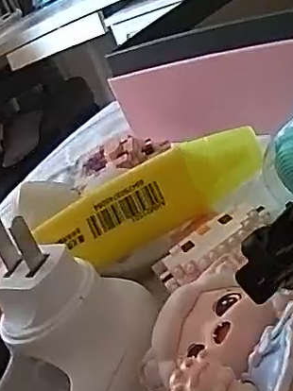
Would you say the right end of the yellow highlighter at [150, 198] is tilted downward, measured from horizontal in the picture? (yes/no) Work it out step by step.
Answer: Ends: right [262, 143]; left [44, 259]
Result: No.
